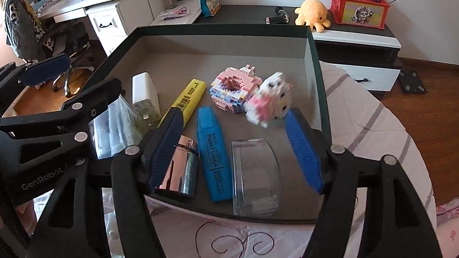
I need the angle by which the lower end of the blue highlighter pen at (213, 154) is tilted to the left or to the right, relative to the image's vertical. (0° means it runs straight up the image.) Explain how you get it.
Ends: lower (223, 201); upper (205, 105)
Result: 11 deg right
